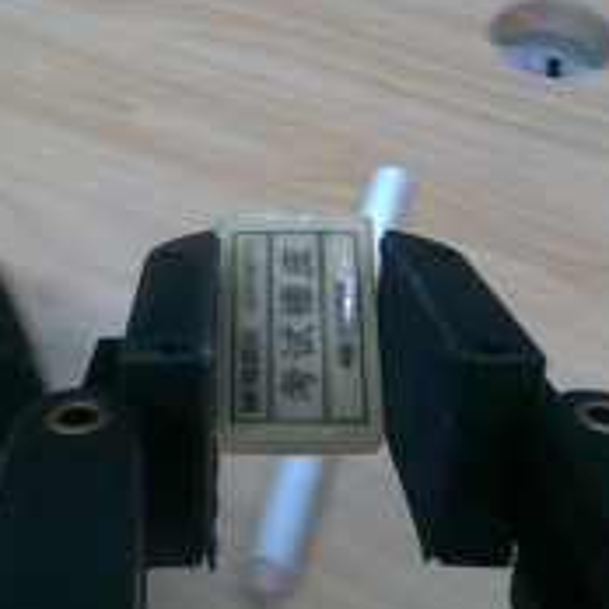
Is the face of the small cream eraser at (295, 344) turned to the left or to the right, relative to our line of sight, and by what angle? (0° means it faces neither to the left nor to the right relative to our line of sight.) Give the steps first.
Normal (right, down, forward): x=0.09, y=-0.36, z=-0.93
Result: to the right by 5°
